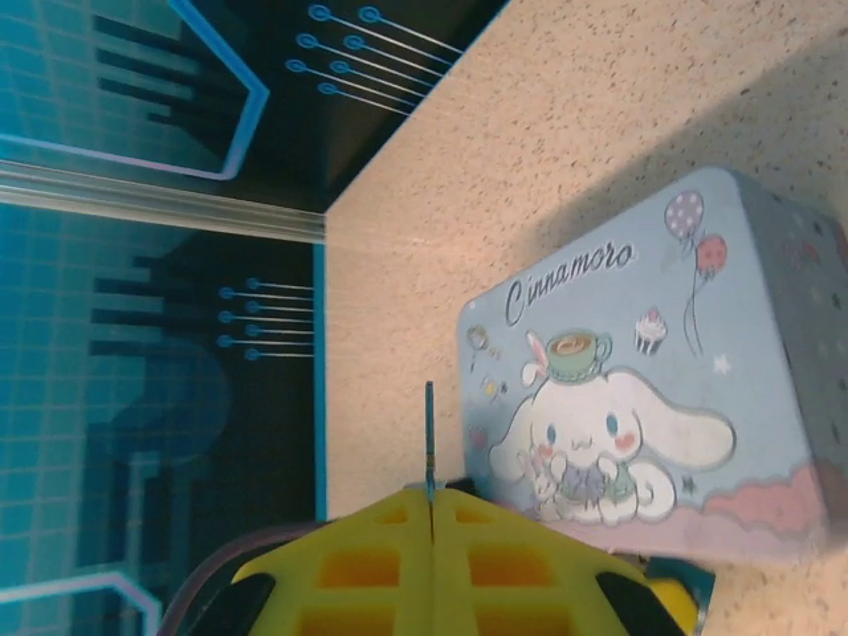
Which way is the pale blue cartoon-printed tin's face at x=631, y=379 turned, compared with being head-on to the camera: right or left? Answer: left
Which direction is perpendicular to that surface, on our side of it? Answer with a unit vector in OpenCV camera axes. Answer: [-0.87, -0.09, -0.48]
